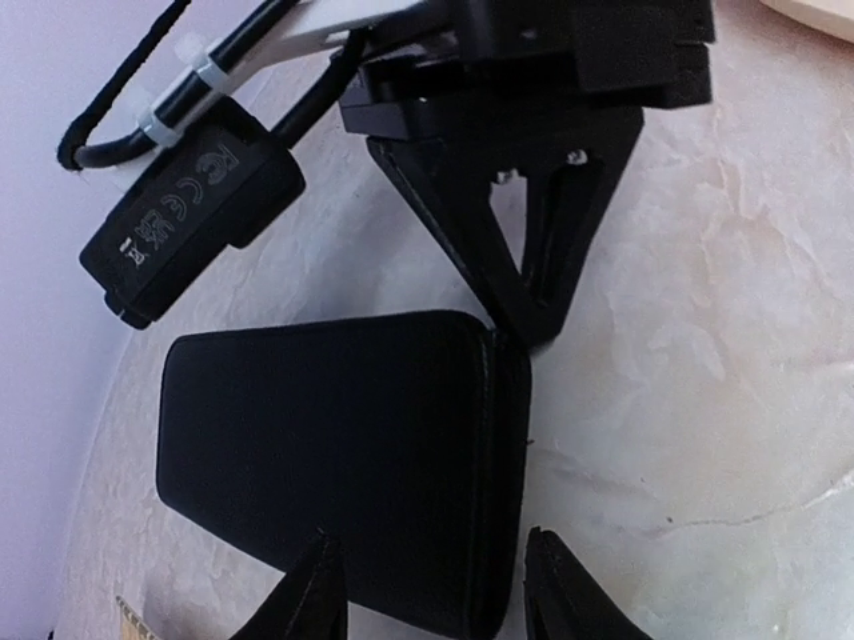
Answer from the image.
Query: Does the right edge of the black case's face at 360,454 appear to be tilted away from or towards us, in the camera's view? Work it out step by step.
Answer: Normal (right, down, forward): x=-0.58, y=-0.21, z=-0.79
Result: Towards us.
